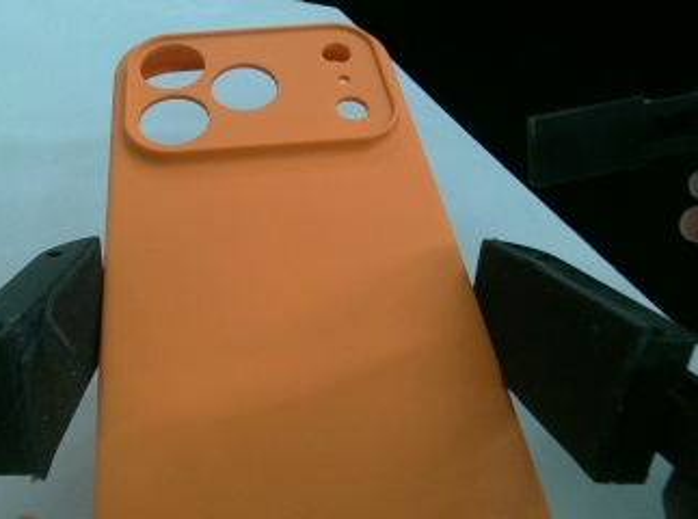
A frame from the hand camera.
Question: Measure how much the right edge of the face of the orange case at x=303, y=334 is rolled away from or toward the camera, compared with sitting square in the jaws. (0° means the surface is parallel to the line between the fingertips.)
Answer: 0°.

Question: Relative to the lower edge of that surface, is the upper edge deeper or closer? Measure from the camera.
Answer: Deeper.

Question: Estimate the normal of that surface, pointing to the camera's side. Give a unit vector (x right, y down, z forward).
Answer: (0.21, -0.41, -0.89)

